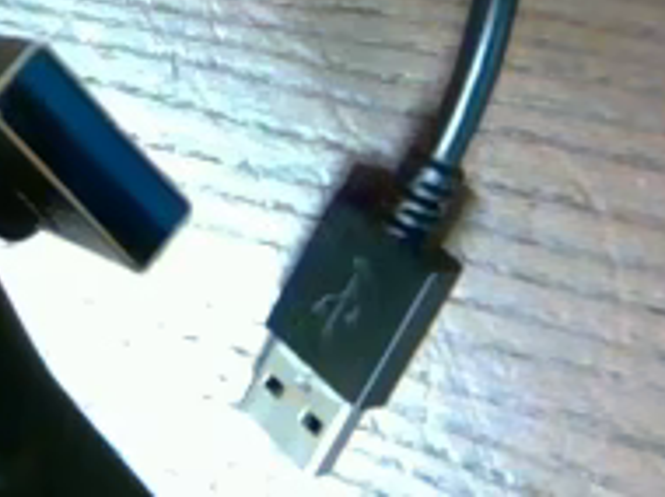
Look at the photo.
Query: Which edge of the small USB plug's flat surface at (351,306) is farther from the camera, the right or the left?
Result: the left edge
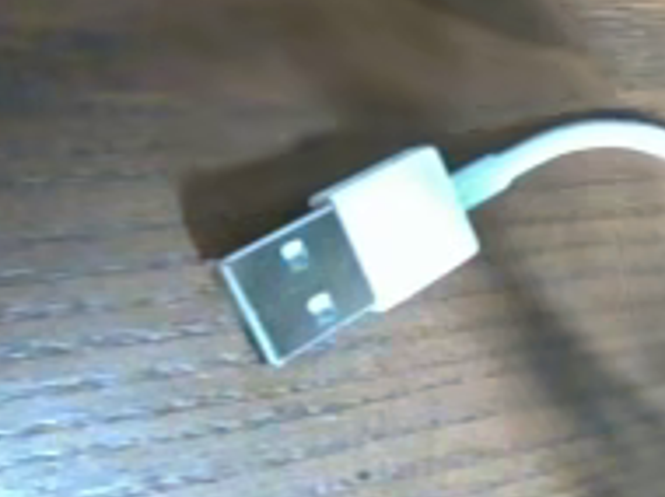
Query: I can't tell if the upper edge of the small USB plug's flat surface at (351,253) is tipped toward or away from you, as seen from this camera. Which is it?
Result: toward me
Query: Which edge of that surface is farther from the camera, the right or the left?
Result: the right edge
